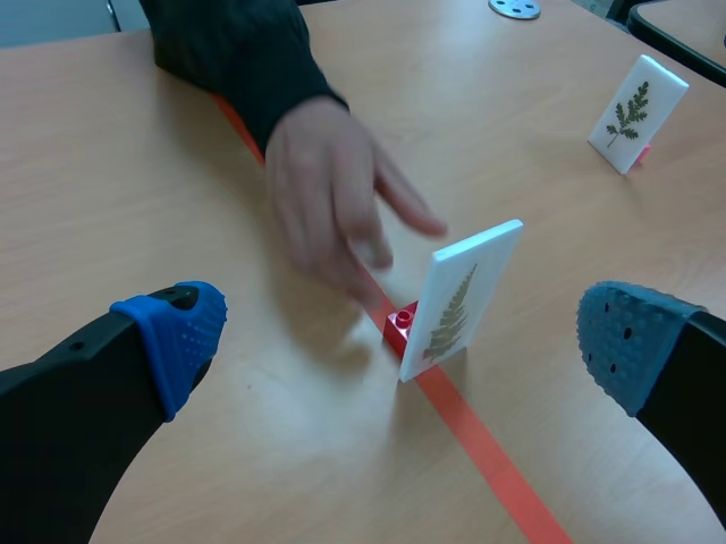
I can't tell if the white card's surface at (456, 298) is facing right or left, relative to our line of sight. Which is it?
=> Right
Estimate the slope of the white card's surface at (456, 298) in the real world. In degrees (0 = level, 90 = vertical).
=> 84 degrees
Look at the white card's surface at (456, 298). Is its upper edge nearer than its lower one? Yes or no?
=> Yes
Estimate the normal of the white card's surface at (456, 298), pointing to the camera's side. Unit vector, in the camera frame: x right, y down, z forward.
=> [0.54, 0.65, -0.53]
